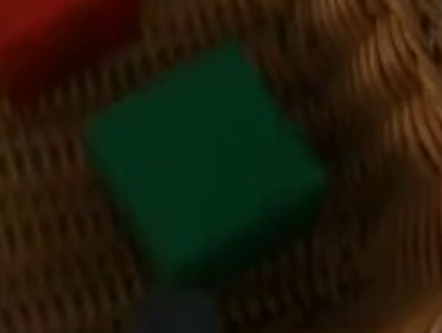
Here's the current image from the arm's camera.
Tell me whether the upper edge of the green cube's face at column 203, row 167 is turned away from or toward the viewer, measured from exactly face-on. Away.
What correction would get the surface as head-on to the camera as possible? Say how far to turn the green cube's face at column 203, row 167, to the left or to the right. Turn it left by 1°.
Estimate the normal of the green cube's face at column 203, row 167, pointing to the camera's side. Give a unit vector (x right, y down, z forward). x=0.03, y=-0.35, z=-0.94
